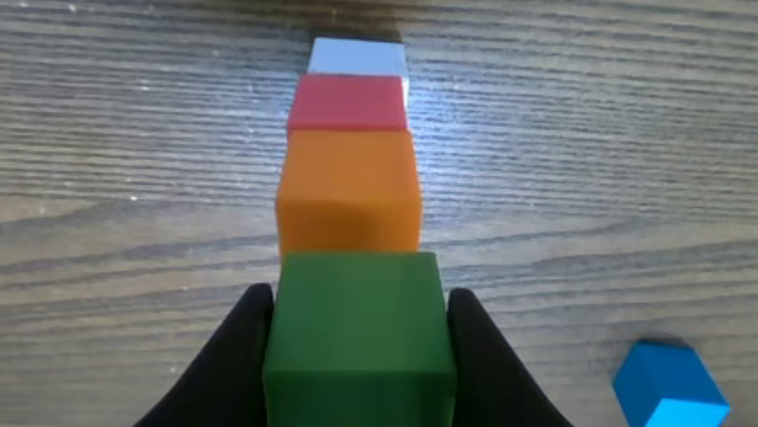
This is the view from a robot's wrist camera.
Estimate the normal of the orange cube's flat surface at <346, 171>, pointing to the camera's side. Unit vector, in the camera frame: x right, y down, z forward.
[0.06, -0.66, -0.75]
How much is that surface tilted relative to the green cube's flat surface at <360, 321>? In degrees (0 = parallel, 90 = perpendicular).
7 degrees
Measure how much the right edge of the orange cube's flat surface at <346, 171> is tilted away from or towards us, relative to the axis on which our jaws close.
1 degree away from us
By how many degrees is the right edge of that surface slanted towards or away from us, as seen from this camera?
2 degrees away from us
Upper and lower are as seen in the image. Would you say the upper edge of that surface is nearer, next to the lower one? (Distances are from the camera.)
no
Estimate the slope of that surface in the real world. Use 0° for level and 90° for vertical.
76 degrees
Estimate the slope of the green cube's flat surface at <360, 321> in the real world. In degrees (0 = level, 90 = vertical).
82 degrees
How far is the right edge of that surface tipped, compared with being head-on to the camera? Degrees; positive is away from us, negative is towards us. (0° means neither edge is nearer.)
0
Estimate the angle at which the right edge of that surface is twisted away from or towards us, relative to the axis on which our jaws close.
1 degree towards us
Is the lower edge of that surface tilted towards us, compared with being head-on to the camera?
yes
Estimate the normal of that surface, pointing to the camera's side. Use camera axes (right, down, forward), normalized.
[0.02, -0.73, -0.68]
